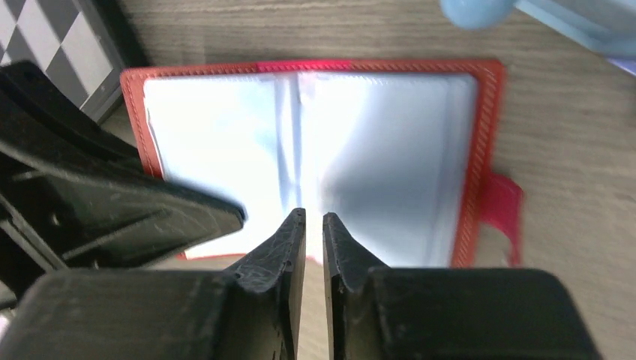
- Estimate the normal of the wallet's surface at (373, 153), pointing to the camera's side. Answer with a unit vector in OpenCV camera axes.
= [-0.43, 0.35, -0.83]
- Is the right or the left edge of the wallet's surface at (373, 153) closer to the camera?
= The right edge.
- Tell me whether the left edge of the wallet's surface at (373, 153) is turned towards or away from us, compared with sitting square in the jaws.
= Away from us.
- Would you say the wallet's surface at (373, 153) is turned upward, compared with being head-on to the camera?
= No.
